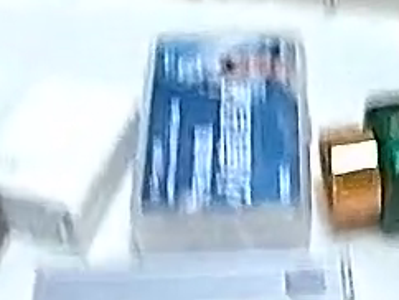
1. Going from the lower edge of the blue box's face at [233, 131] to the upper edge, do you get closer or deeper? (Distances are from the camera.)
deeper
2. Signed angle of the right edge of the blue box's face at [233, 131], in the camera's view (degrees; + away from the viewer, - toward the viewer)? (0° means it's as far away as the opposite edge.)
-5
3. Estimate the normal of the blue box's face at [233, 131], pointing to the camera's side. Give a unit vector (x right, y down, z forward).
[-0.09, -0.65, -0.76]
